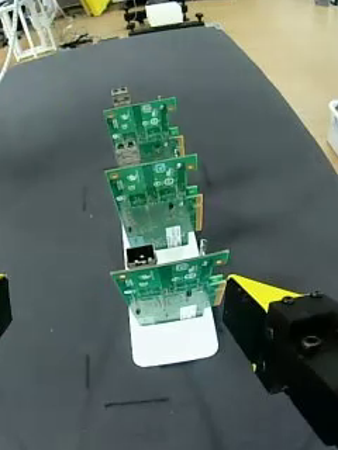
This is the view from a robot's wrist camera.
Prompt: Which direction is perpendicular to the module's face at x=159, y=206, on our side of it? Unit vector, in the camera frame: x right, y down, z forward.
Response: [0.19, 0.81, -0.56]

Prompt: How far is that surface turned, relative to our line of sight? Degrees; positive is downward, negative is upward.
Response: 51

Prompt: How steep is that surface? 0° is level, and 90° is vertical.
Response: 89°

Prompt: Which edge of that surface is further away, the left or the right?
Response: right

